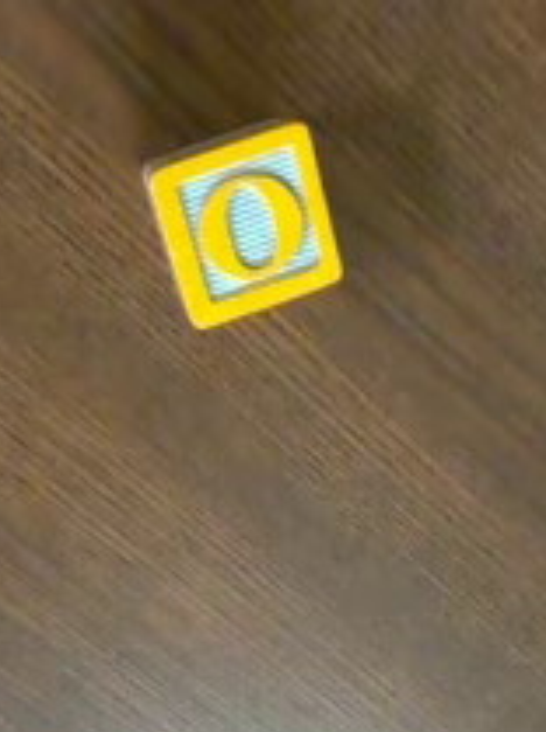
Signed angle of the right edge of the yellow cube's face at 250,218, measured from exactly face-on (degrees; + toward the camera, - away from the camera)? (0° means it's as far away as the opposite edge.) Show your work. Normal (right, down, forward): x=0.16, y=0.21, z=-0.96
Result: -8
